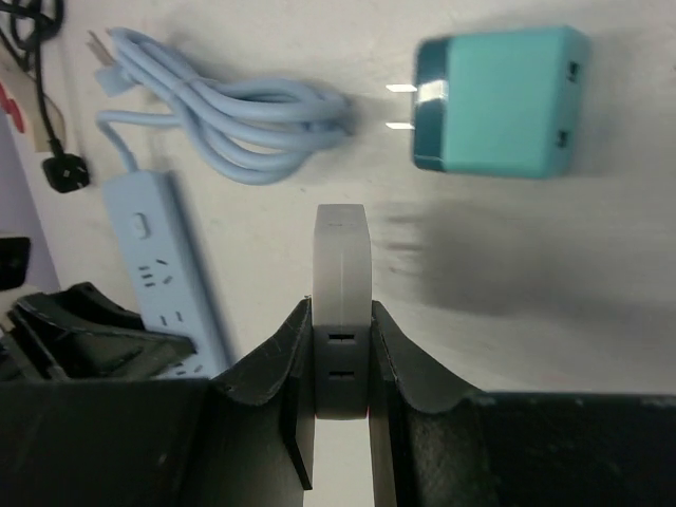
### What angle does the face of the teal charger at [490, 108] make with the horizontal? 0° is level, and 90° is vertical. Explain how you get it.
Normal (right, down, forward): [-0.64, 0.24, -0.73]
Up: [-0.67, 0.24, -0.70]
Result: 3 degrees

